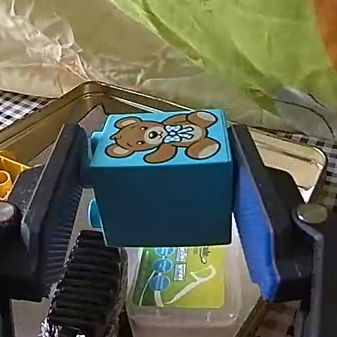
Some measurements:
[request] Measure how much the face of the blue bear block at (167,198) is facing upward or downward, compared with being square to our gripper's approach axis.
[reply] 7° downward
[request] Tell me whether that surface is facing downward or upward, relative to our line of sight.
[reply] Downward
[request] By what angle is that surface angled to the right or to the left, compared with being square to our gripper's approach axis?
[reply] 5° to the left
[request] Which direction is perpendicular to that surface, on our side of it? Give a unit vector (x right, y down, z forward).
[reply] [-0.05, 0.67, -0.75]
